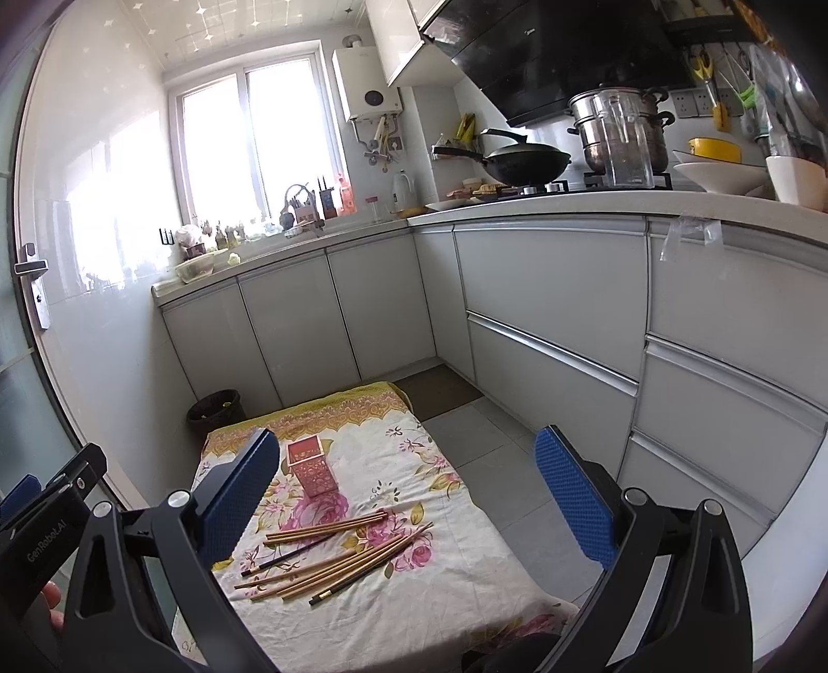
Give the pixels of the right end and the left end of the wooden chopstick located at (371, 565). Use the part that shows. (432, 522) and (308, 602)
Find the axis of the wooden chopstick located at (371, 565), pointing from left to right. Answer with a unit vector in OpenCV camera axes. x=0.76, y=-0.36, z=0.54
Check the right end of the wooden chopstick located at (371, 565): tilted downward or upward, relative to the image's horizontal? upward
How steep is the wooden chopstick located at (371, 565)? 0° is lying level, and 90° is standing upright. 1°
